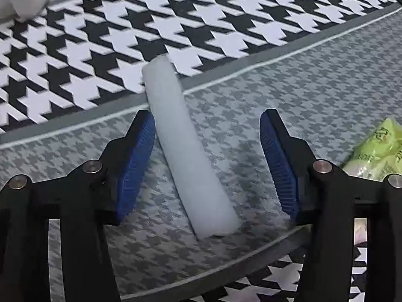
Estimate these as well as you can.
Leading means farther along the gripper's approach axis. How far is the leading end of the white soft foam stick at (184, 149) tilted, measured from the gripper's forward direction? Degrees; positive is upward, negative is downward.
34
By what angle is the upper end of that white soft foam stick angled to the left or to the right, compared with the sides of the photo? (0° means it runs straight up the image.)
21 degrees left
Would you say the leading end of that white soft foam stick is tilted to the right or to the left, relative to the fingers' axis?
left
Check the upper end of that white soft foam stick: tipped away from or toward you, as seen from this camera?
away
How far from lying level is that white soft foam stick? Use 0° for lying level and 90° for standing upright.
1 degree
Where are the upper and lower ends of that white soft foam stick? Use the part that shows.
(152, 58) and (221, 237)
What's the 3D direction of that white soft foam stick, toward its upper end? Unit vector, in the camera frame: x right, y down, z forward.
x=-0.36, y=-0.89, z=0.29
